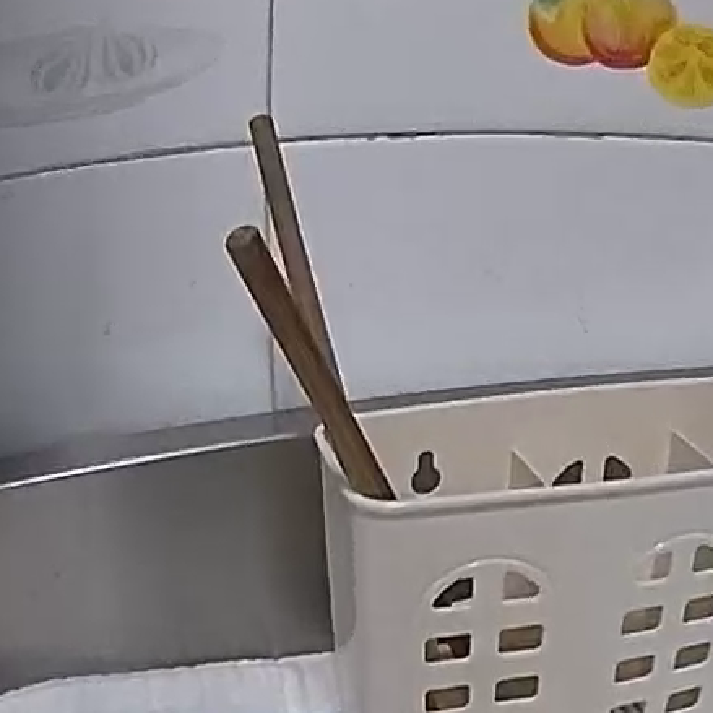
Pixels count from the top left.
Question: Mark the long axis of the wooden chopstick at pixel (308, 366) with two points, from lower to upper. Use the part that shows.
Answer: (382, 504) and (237, 227)

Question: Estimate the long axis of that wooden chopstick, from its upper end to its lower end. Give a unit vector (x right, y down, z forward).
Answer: x=0.34, y=0.71, z=0.61

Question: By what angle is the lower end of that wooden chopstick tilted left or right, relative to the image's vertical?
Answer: 28 deg right.

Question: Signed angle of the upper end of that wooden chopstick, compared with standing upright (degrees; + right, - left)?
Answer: -21

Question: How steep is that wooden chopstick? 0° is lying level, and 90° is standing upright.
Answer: 62 deg.

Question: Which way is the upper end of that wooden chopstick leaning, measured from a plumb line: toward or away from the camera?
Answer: Toward the camera.

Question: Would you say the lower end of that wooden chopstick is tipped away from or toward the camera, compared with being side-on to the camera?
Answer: Away from the camera.

